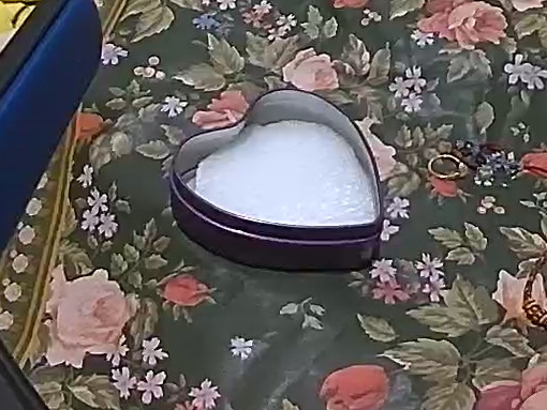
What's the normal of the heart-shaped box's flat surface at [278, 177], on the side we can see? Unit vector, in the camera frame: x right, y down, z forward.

x=0.09, y=-0.58, z=-0.81

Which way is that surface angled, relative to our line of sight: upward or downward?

Up.

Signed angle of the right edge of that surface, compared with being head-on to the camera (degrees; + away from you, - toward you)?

7

